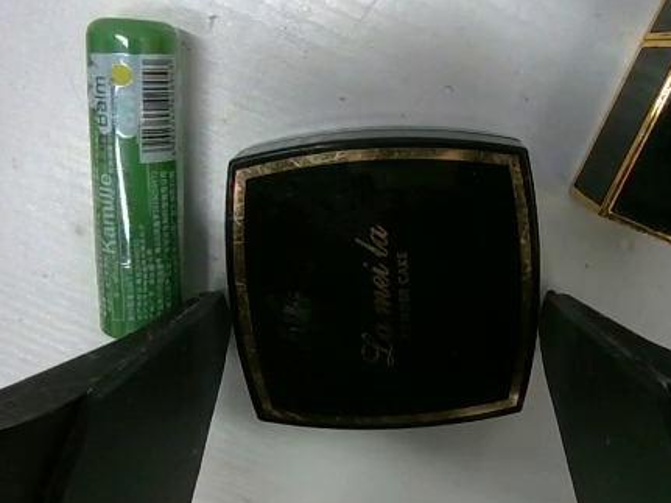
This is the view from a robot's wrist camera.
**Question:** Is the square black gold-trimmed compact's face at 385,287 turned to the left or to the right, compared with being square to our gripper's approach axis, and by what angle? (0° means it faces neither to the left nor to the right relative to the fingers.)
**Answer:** Right by 1 deg.

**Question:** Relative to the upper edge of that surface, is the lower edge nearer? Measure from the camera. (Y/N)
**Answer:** N

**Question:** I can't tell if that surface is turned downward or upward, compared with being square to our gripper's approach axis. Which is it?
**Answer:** Up.

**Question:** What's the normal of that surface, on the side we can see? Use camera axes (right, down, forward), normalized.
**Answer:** x=-0.08, y=0.29, z=-0.95

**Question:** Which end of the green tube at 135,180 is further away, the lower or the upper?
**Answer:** Lower.

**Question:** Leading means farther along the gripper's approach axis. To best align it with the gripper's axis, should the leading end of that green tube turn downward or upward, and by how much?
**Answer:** Turn it down by 56 deg.

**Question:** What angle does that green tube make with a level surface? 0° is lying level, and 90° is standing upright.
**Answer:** 0 deg.

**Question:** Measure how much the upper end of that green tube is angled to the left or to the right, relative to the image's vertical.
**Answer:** Left by 2 deg.

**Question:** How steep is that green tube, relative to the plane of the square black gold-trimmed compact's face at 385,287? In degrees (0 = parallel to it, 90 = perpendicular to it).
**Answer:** 1 deg.

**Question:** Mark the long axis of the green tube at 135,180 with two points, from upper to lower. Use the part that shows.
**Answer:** 131,19 and 140,335

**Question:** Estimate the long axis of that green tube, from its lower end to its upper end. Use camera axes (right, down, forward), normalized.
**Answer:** x=0.06, y=-0.95, z=-0.31

